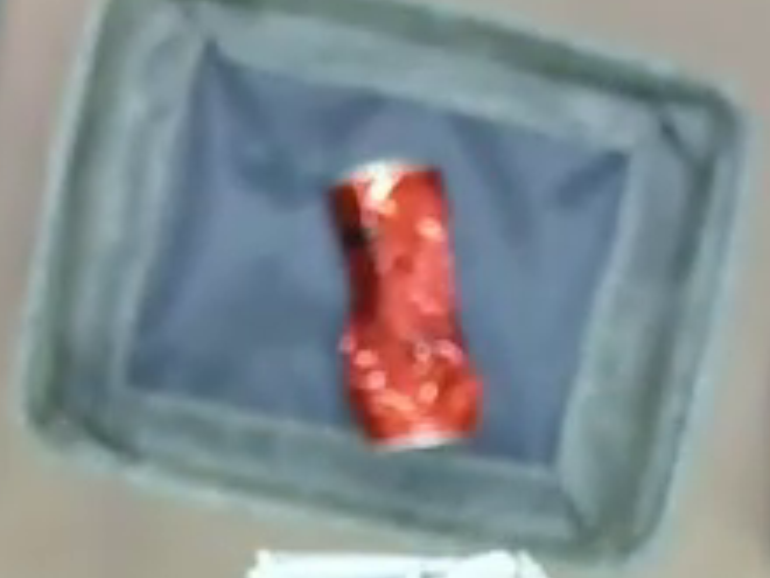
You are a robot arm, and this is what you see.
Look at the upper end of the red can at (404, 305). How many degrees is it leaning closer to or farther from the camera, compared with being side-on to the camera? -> Closer to the camera by 5 deg.
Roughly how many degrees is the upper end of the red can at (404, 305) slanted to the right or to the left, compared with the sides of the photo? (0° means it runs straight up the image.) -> To the left by 6 deg.
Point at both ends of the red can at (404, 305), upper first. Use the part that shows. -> (390, 161) and (419, 448)
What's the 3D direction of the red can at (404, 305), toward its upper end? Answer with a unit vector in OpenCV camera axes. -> (-0.10, -0.99, -0.07)
